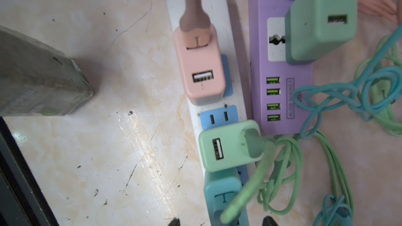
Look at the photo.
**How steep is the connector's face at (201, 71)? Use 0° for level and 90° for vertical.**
3 deg

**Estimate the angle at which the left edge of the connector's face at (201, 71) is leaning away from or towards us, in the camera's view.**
3 deg away from us

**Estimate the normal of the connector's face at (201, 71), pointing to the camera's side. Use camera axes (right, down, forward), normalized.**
x=-0.05, y=0.03, z=-1.00

